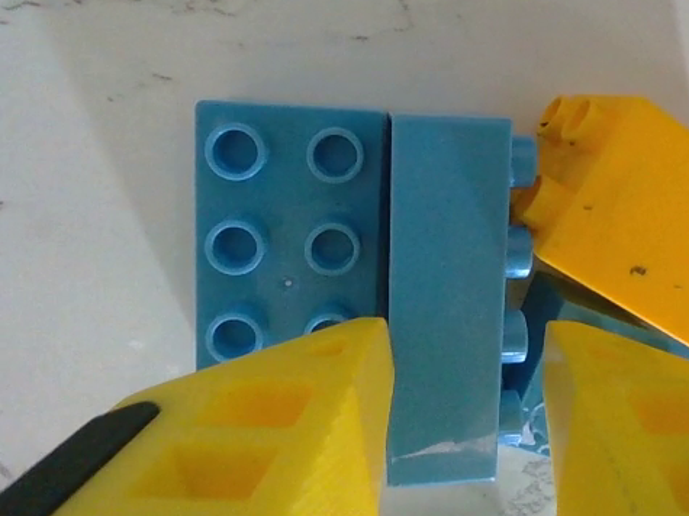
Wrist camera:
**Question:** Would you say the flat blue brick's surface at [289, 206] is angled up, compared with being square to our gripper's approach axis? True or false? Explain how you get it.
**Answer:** Normal (right, down, forward): x=-0.06, y=0.27, z=-0.96
Fingers: x=0.19, y=-0.61, z=0.77
Result: true

